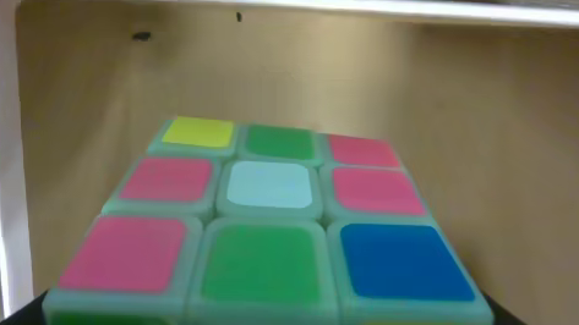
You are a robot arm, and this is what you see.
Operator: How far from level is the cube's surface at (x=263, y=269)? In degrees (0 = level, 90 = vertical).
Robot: 73°
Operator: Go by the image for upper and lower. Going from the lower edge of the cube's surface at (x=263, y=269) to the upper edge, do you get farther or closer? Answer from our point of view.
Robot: farther
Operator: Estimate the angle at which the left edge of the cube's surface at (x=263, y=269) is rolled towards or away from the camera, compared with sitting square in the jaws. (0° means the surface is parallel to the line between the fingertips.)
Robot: 4° towards the camera
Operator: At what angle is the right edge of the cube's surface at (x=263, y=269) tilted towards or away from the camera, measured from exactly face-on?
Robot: 6° away from the camera
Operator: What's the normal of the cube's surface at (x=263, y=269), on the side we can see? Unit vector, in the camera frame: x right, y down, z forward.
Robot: (0.12, -0.79, -0.60)
